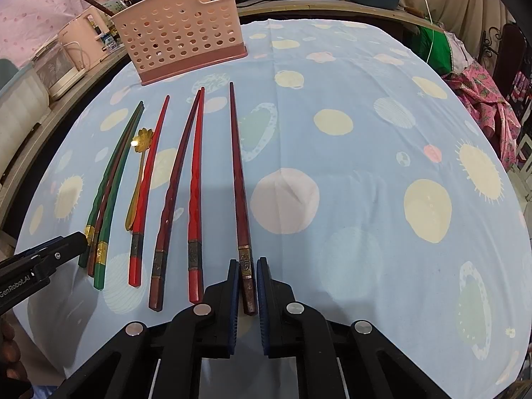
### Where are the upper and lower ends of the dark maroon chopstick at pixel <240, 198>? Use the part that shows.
<231, 82> and <250, 315>

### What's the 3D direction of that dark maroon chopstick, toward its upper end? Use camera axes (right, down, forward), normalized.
x=-0.13, y=-0.83, z=0.54

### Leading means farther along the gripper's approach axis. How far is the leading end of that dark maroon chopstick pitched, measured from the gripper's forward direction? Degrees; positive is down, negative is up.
-45

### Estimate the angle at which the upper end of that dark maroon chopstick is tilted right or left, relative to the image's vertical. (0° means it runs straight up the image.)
Left by 5 deg.

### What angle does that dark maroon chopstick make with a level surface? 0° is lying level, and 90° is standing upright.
1 deg.

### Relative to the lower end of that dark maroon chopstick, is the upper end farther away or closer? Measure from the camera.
Farther away.

